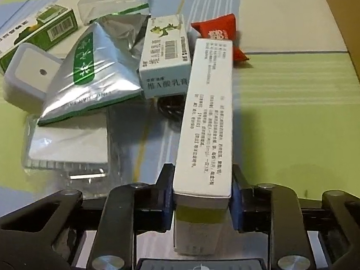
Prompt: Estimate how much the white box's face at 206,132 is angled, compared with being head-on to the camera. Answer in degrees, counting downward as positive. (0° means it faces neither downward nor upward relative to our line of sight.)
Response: -42

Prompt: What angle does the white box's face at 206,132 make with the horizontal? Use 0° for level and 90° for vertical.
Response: 6°

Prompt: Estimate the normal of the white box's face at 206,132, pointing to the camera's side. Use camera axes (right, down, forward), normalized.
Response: x=-0.02, y=-0.66, z=-0.75

